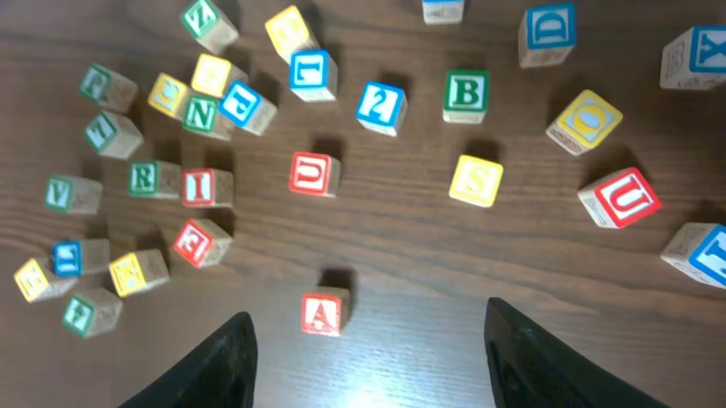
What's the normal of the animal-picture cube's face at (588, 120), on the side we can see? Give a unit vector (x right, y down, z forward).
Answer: (-0.23, -0.01, -0.97)
